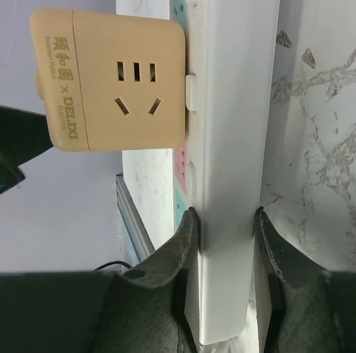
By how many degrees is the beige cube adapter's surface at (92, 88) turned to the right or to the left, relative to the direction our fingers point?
21 degrees to the right
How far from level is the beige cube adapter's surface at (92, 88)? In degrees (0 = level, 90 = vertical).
77 degrees
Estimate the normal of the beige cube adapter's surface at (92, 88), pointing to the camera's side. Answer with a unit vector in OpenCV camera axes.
x=0.15, y=0.35, z=-0.93
